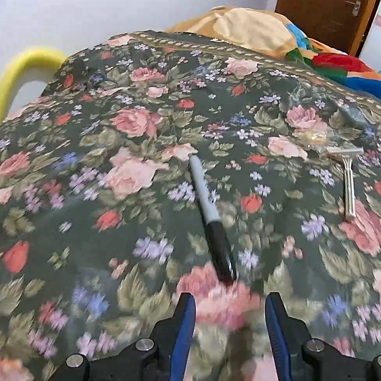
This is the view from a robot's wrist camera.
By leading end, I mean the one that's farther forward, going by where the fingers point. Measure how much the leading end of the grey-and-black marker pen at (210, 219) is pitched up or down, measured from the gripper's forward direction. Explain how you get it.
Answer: Ends: upper (191, 155); lower (230, 284)
Axis, lower to upper (right, down, forward): [-0.20, -0.74, 0.64]
Fingers: [0.16, -0.06, 0.99]
Result: 48° up
